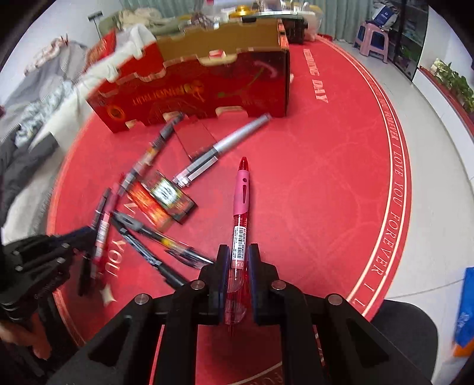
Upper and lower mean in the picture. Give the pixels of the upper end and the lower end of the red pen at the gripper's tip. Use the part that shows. x=243, y=157 and x=235, y=325
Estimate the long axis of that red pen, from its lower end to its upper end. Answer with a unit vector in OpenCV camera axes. [0.05, -0.90, 0.43]
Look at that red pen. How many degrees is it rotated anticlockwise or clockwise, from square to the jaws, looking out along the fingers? 3° clockwise
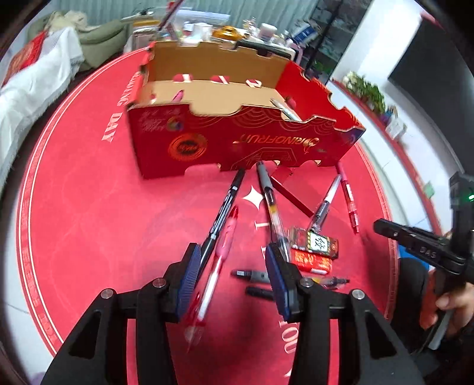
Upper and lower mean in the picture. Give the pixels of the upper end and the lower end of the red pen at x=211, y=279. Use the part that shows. x=237, y=206 and x=185, y=349
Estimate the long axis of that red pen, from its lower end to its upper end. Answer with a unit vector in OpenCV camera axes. [0.28, -0.76, 0.58]
